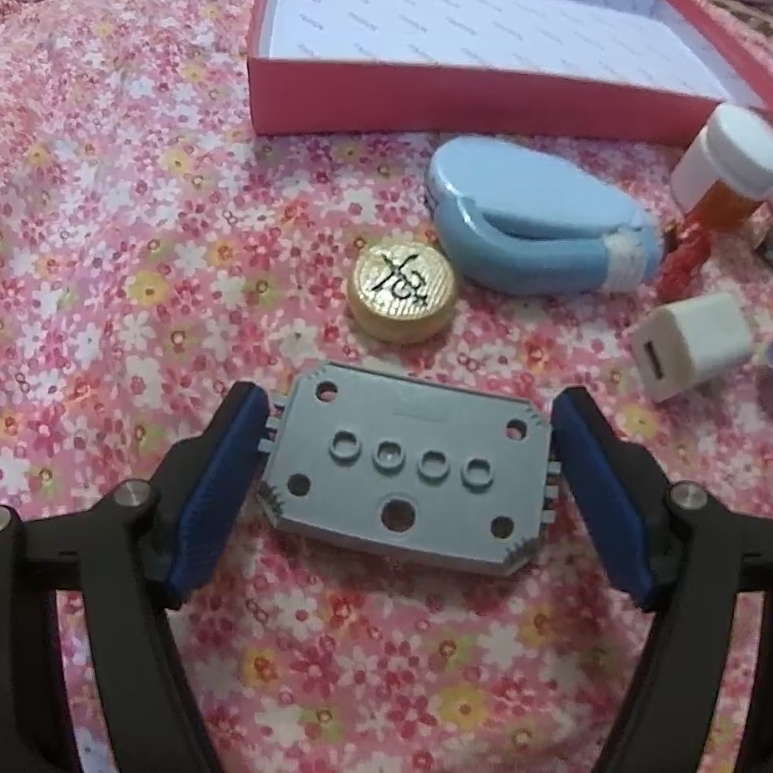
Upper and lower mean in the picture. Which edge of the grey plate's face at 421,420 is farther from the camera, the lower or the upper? upper
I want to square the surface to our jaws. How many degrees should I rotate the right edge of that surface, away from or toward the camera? 0°
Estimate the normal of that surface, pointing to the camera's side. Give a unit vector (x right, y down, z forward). [-0.01, -0.37, -0.93]
